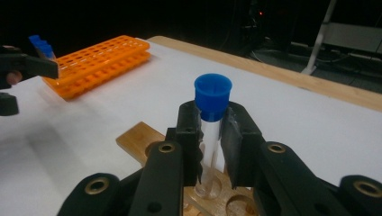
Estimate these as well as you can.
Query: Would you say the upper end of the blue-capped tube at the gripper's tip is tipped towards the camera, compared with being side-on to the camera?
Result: yep
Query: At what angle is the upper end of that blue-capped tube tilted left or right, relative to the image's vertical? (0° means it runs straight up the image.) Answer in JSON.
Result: {"direction": "right", "degrees": 3}
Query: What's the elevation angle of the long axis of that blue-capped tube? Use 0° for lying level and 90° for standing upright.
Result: 88°
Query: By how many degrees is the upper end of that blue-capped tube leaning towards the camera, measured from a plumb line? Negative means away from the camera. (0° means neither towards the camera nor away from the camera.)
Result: -1
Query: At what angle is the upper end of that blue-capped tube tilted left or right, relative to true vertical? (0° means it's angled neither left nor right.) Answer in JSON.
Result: {"direction": "right", "degrees": 2}
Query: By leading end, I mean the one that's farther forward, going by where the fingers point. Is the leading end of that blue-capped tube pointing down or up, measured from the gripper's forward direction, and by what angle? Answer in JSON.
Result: {"direction": "down", "degrees": 70}
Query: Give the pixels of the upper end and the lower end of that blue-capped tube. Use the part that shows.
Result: (213, 73) and (206, 198)
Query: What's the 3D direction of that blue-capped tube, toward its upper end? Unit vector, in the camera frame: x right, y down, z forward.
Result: x=-0.03, y=-0.78, z=-0.62
